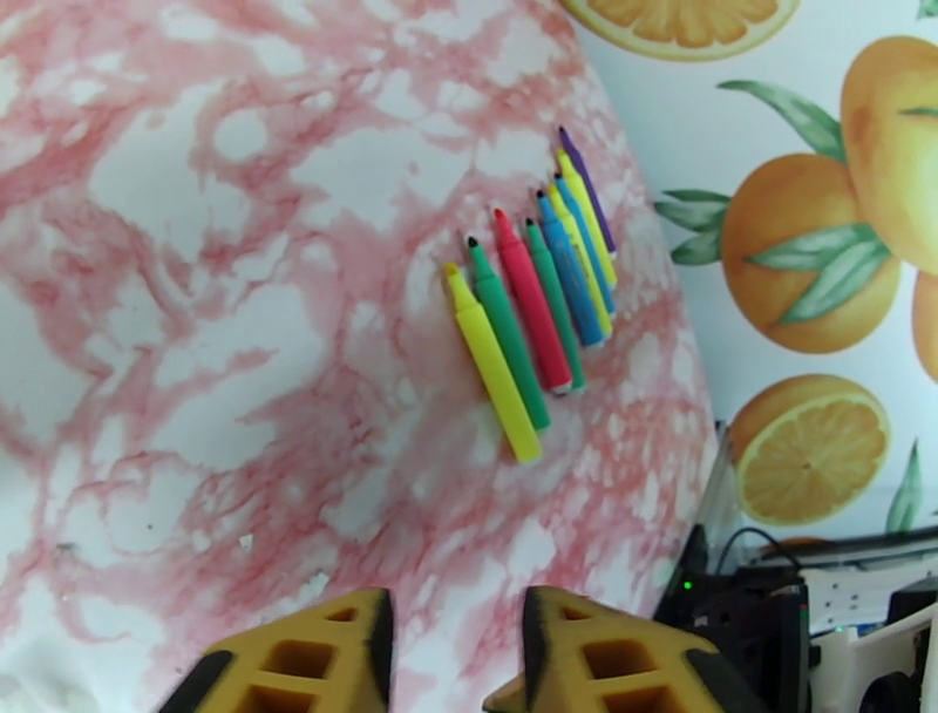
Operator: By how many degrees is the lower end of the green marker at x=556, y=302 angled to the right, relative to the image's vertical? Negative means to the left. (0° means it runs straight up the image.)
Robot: 18
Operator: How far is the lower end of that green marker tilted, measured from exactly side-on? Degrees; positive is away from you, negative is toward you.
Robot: 0
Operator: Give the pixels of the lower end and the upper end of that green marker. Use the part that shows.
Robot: x=582, y=387 and x=527, y=219
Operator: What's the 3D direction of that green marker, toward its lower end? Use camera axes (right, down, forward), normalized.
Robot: [0.31, 0.95, 0.06]
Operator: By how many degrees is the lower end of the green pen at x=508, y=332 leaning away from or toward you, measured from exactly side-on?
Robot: Away from me by 7°
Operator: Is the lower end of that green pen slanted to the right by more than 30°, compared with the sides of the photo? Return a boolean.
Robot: False
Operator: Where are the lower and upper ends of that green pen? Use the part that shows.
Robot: x=545, y=428 and x=469, y=237
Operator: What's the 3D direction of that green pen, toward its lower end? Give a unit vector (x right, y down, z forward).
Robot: [0.37, 0.92, 0.13]
